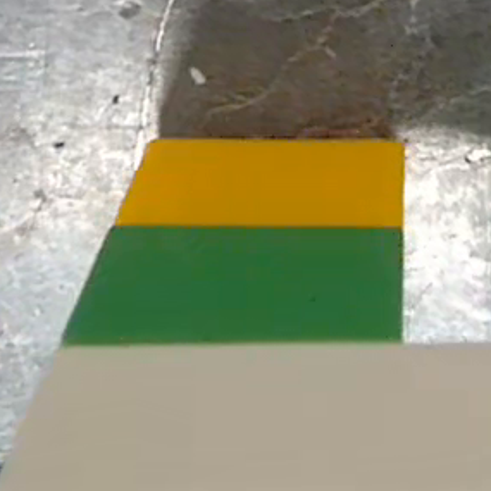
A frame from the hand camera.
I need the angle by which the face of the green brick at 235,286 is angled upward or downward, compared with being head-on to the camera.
upward by 57°

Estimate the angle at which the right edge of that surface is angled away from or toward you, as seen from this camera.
toward me by 2°

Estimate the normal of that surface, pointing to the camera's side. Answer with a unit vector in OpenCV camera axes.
x=-0.01, y=-0.85, z=-0.52

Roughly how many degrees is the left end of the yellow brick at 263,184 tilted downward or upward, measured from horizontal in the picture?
0°

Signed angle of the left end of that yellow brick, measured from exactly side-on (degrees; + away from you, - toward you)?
3

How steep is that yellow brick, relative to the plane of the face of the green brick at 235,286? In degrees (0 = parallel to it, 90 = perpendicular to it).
0°

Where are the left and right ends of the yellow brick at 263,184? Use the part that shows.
117,183 and 405,184

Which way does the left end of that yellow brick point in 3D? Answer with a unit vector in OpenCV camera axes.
x=-1.00, y=-0.02, z=0.06

